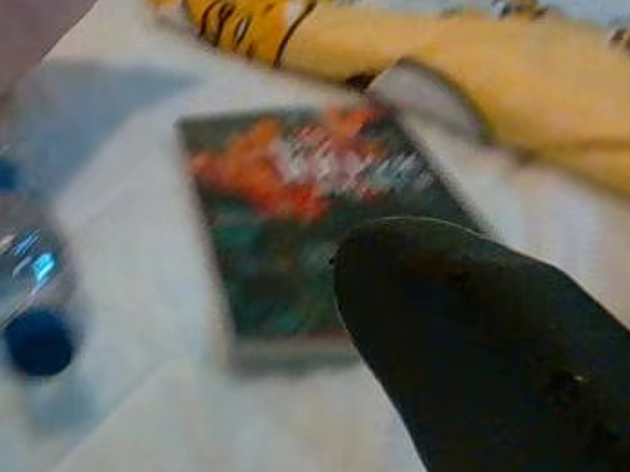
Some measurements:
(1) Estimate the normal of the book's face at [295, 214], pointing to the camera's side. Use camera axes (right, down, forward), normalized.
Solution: (0.12, -0.79, -0.60)
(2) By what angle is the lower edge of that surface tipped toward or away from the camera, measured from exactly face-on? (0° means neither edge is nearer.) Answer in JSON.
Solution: {"direction": "toward", "degrees": 54}
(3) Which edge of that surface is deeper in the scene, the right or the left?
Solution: The right edge.
